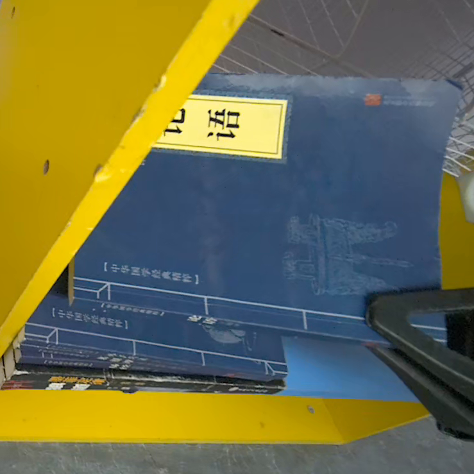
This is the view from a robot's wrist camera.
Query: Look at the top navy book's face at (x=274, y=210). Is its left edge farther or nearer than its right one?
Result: nearer
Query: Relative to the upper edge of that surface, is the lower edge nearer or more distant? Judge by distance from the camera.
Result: nearer
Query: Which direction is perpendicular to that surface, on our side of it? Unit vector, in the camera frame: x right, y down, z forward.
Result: [0.48, -0.20, -0.86]
